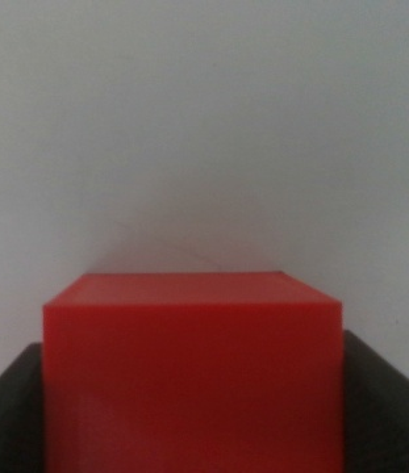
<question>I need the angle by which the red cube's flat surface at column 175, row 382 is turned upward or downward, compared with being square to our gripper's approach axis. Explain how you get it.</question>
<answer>Normal (right, down, forward): (0.11, -0.01, -0.99)
Fingers: (-0.05, -0.37, 0.93)
Result: up by 22°</answer>
